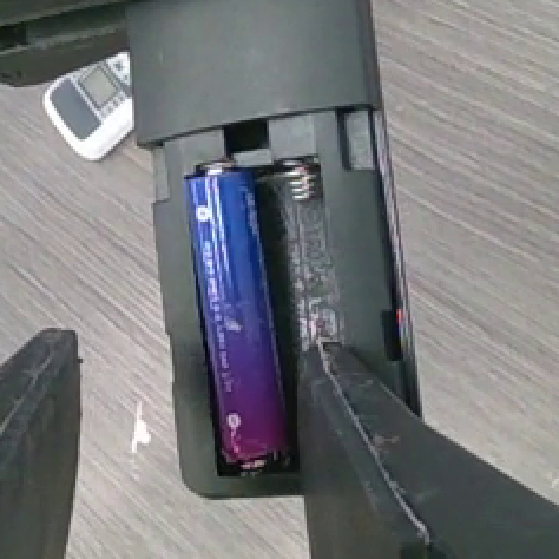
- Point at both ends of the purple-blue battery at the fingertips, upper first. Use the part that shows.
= (216, 166) and (255, 465)
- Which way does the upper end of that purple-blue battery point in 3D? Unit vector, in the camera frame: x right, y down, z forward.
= [-0.13, -0.99, 0.03]
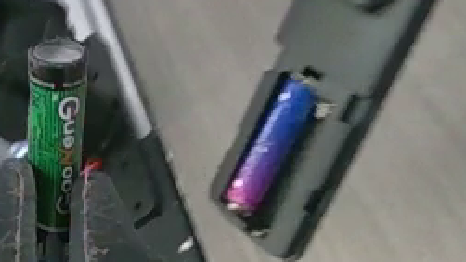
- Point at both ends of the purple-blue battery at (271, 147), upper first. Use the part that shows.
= (307, 81) and (235, 213)
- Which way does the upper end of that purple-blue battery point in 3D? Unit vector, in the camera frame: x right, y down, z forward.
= [0.44, -0.84, -0.32]
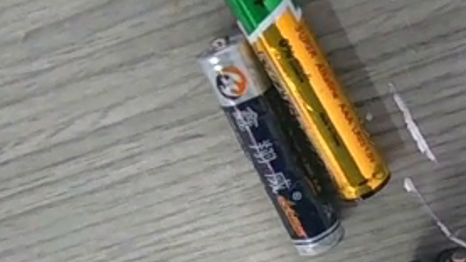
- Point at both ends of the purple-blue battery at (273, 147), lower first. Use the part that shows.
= (326, 250) and (217, 39)
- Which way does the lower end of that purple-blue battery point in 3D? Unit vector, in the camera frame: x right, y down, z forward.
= [0.44, 0.87, 0.23]
